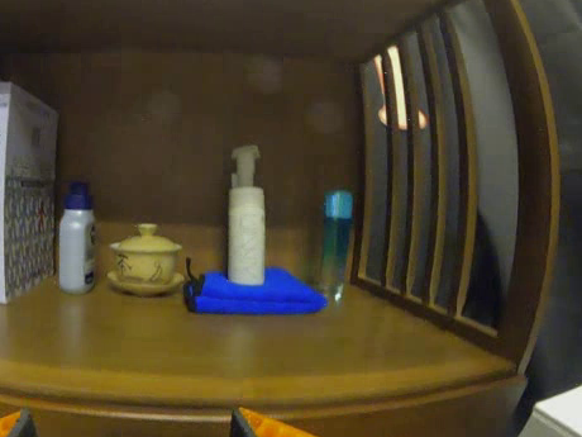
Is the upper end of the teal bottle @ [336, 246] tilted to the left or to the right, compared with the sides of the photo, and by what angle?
7 degrees to the right.

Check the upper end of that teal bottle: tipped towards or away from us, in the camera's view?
Towards us.

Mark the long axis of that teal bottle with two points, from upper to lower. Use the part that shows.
[341, 190] and [328, 302]

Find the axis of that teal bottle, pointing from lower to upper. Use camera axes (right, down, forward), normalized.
[0.07, -0.99, -0.10]

